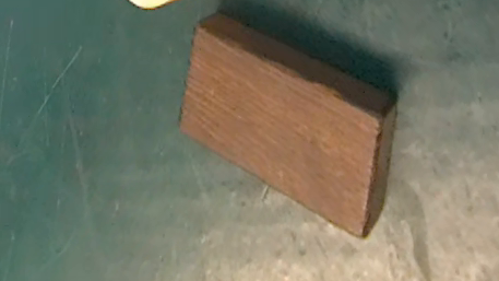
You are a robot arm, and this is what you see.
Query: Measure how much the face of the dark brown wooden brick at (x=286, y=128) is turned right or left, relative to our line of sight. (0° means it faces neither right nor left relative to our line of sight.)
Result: left by 25°
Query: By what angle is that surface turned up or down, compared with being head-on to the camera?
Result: down by 19°
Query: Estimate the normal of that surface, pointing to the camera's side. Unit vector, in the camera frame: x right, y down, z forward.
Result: [-0.45, 0.31, -0.84]
